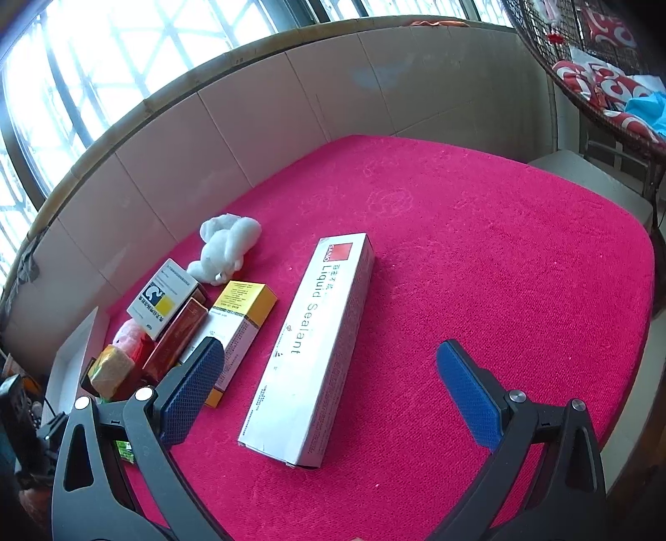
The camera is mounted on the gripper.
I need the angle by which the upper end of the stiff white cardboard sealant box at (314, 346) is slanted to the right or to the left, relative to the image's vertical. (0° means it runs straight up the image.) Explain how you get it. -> Ends: upper (353, 229); lower (275, 461)
Result: Right by 18 deg
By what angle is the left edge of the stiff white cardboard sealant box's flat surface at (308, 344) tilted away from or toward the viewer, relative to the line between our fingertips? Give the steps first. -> Normal (right, down, forward): (-0.34, -0.65, -0.68)
Line between the fingertips: (1.00, 0.00, 0.01)
Result: Away by 21 deg
